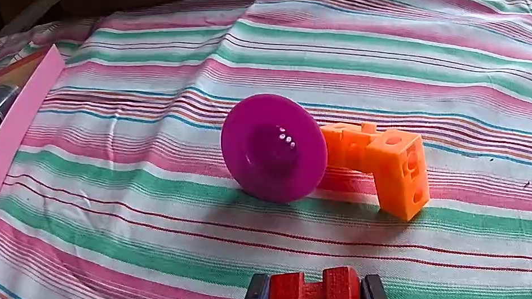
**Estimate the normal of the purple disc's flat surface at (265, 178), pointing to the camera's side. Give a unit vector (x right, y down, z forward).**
x=-0.33, y=0.34, z=-0.88

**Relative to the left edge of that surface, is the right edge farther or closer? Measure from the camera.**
closer

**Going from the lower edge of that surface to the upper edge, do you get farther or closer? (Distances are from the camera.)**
closer

